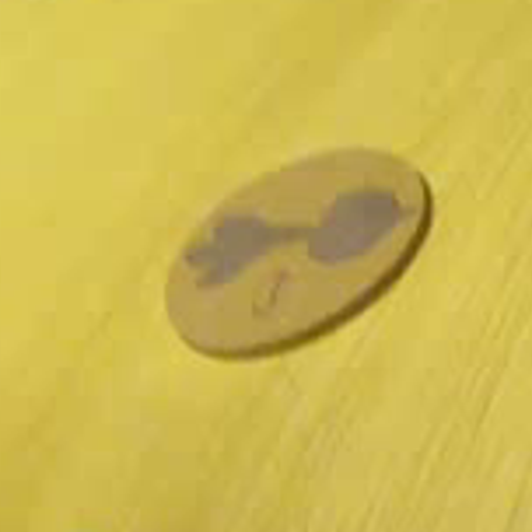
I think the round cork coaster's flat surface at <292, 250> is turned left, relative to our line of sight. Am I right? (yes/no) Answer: yes
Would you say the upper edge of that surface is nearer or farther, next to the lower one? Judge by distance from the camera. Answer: farther
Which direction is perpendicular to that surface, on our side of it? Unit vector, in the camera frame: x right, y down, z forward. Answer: x=-0.48, y=-0.67, z=-0.57
